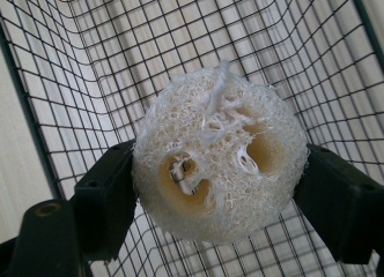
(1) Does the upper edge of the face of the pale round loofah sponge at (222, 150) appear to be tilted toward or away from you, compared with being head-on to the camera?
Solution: toward
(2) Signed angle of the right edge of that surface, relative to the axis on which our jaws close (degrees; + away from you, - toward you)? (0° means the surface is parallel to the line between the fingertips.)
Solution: 3
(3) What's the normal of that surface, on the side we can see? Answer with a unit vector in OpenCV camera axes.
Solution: [0.06, 0.11, -0.99]
